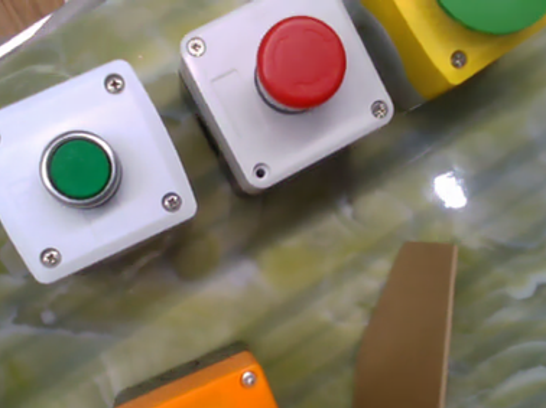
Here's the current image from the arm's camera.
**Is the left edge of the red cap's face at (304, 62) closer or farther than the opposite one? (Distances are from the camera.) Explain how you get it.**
Normal (right, down, forward): [0.11, -0.05, -0.99]
Result: Closer

